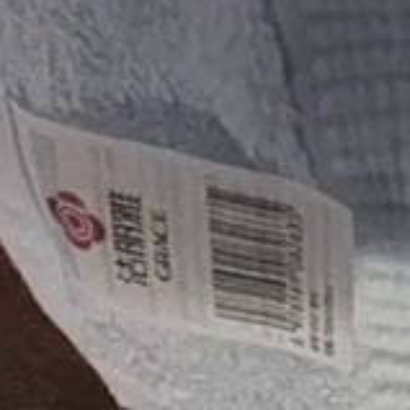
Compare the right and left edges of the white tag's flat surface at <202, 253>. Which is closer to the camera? right
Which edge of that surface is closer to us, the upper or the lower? upper
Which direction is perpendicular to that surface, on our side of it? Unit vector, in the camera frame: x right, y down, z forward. [-0.30, 0.57, -0.76]
